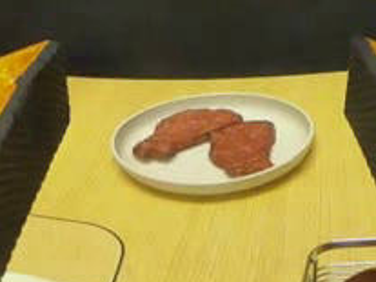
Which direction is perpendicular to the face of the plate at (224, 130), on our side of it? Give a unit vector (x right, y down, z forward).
(-0.15, -0.81, -0.57)
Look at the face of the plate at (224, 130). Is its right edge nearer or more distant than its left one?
nearer
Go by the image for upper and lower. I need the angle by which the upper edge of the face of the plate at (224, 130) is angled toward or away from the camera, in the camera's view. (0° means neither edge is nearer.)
56 degrees away from the camera
